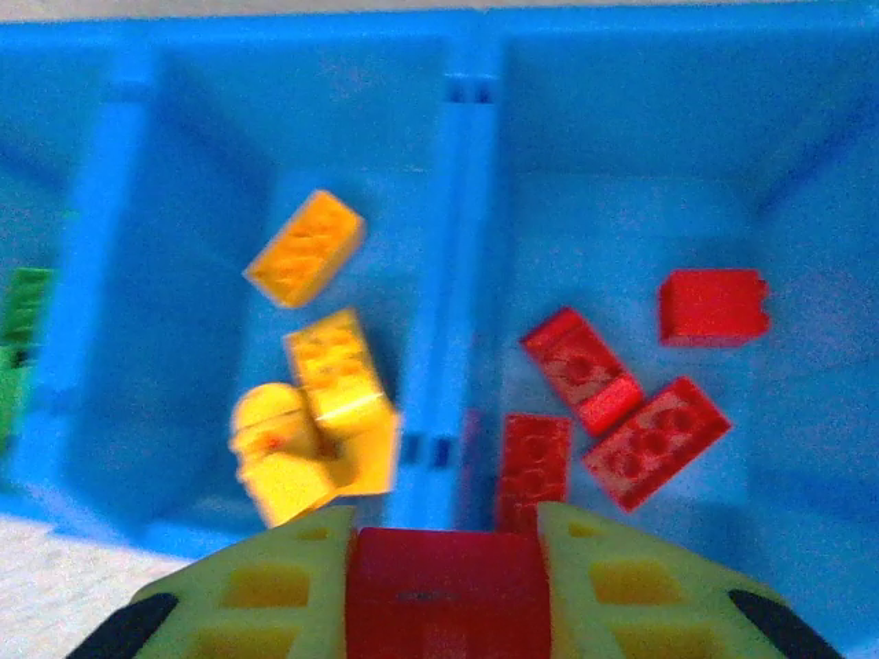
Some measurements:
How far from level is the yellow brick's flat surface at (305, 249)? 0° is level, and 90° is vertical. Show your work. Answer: Normal (right, down, forward): x=-0.03, y=-0.10, z=-0.99
Up: x=-0.17, y=-0.20, z=-0.97
Result: 10°
